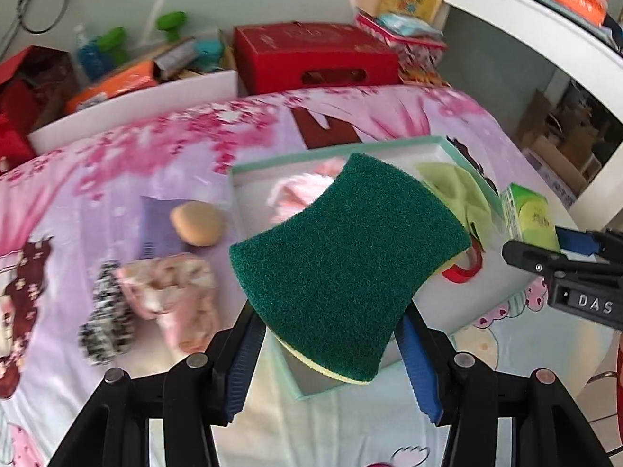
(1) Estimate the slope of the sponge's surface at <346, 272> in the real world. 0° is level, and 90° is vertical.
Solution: 5 degrees.
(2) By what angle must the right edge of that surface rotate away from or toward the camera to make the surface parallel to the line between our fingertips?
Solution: Turn it toward the camera by 5 degrees.
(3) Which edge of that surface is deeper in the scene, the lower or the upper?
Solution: Upper.
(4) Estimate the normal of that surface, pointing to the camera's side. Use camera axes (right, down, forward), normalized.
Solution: x=0.06, y=-0.50, z=-0.87
